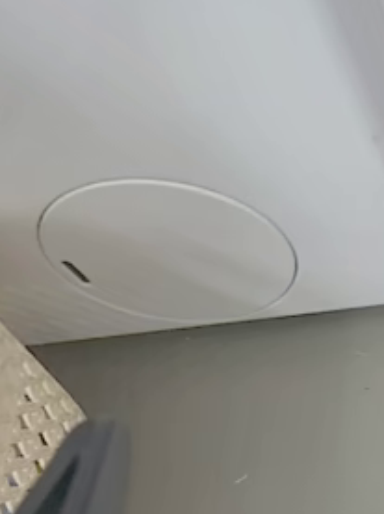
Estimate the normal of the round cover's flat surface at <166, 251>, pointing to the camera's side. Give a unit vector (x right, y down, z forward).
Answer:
[-0.13, 0.85, -0.51]
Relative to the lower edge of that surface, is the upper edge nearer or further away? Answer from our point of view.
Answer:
Nearer
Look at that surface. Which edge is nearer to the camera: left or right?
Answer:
Right
